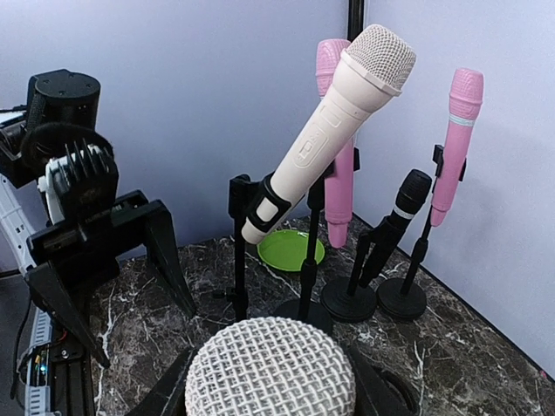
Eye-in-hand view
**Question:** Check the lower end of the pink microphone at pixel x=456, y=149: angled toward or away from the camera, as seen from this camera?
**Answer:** Away from the camera

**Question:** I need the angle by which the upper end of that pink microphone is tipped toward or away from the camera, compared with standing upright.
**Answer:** Toward the camera by 9°

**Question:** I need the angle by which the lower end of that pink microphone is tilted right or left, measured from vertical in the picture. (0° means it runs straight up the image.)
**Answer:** Left by 13°

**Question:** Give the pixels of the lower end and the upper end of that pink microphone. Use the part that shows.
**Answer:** x=433, y=226 and x=471, y=69

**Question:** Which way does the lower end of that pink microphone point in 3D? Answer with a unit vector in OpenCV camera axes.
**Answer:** [0.05, 0.80, 0.60]

